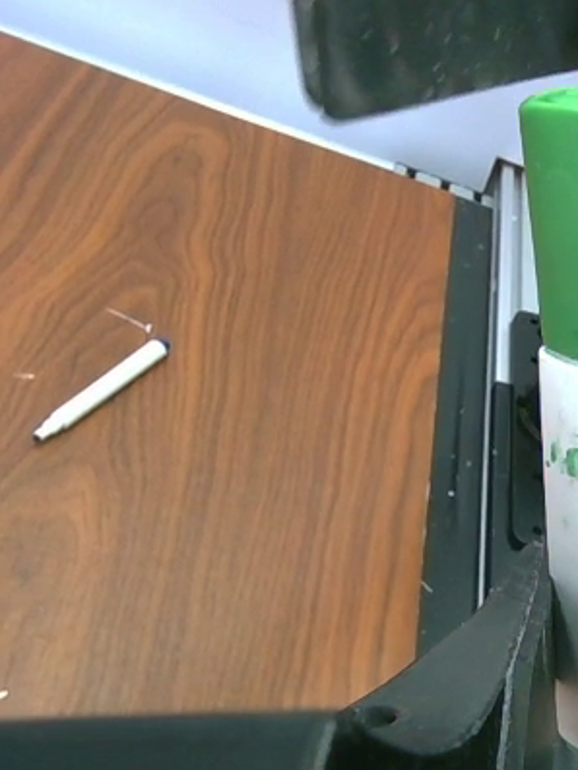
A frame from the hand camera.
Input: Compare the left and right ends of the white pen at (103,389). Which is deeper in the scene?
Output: Right
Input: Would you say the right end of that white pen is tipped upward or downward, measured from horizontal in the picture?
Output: Up
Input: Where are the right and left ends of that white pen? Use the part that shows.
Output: (166,343) and (33,439)
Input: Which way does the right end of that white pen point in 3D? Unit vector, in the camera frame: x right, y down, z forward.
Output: (0.56, -0.58, 0.59)
